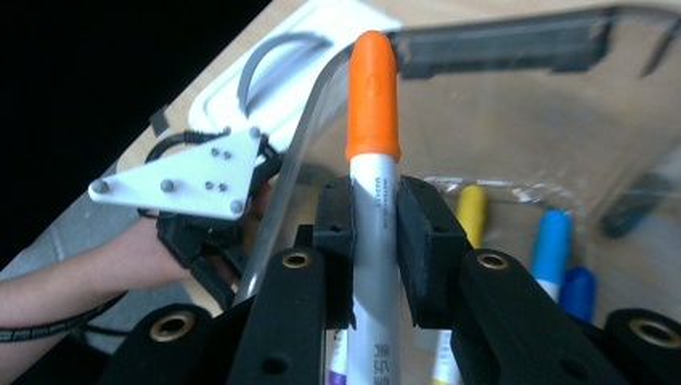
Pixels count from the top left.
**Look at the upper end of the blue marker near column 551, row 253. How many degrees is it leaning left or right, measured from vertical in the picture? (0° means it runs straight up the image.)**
6° right.

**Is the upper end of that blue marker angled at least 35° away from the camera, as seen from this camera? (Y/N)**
N

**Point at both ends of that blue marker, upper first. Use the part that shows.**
column 556, row 209 and column 546, row 298

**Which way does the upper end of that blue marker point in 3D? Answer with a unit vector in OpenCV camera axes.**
x=0.32, y=-0.88, z=0.36

